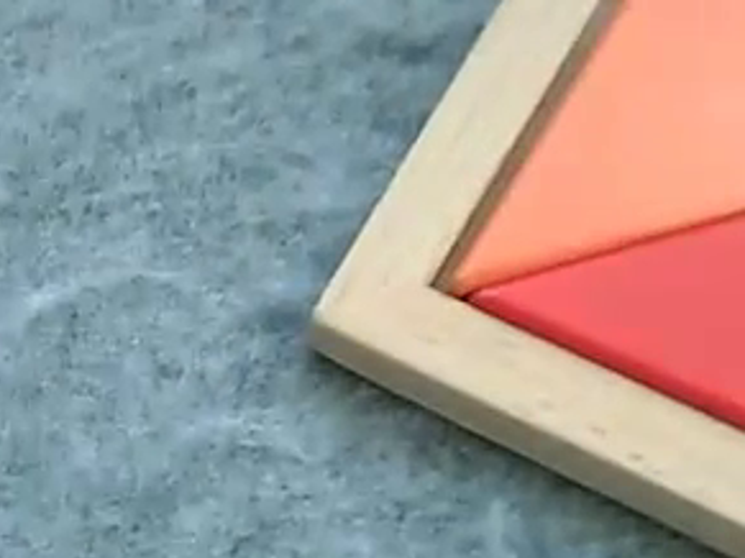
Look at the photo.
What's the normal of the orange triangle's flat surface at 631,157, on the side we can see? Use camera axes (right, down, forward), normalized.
(0.12, -0.44, -0.89)
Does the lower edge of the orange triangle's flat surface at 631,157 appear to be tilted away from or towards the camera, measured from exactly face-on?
Towards
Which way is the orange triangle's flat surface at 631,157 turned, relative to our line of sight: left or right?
Right
